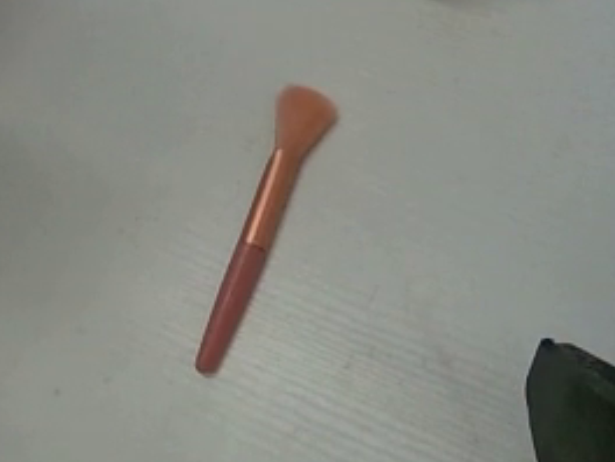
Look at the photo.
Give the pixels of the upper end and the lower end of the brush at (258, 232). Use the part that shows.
(314, 90) and (202, 374)

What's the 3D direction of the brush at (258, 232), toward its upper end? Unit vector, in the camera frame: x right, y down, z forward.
[0.34, -0.90, 0.27]

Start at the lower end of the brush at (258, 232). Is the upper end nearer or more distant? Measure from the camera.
More distant

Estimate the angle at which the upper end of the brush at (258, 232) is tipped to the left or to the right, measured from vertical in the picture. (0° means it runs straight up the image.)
Right by 21 deg

